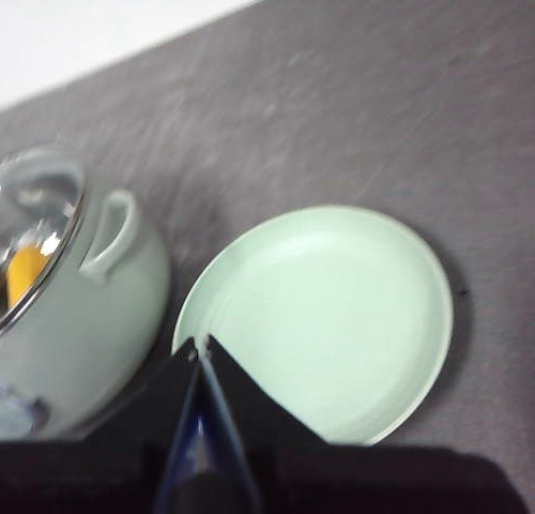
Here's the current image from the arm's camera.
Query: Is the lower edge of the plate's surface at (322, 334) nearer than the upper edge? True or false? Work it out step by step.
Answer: Normal (right, down, forward): x=-0.41, y=-0.53, z=-0.74
Result: true
